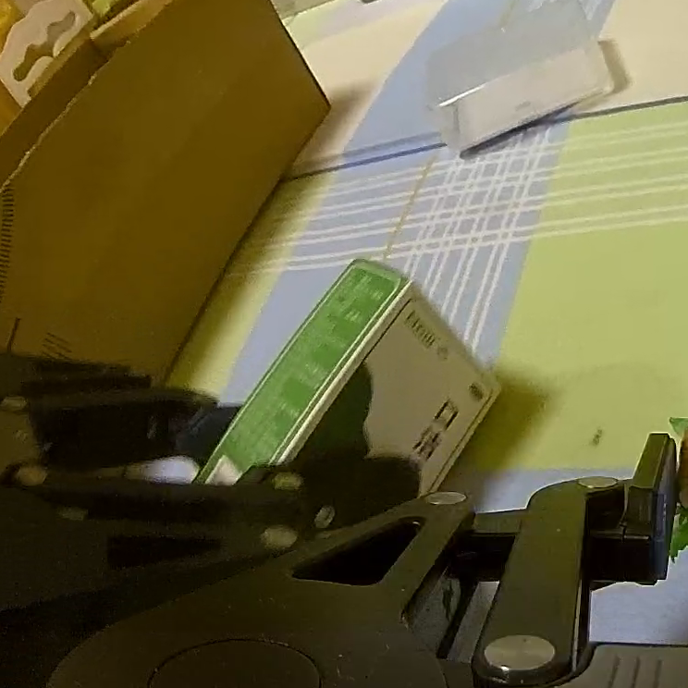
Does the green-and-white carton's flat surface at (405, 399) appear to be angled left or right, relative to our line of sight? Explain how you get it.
Normal (right, down, forward): [0.51, 0.24, -0.83]
Result: right
